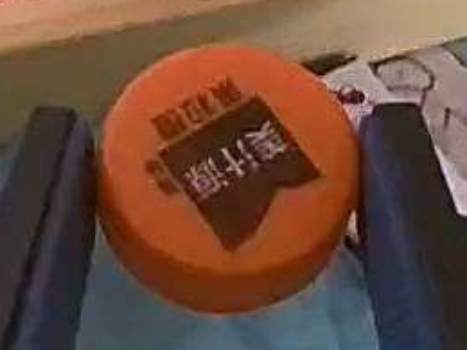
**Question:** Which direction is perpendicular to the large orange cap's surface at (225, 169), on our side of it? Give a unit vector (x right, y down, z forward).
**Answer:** x=0.10, y=-0.37, z=-0.93

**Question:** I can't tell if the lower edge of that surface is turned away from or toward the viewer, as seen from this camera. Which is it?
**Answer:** toward the viewer

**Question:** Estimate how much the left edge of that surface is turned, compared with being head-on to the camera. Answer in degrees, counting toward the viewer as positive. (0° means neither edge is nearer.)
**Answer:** 6

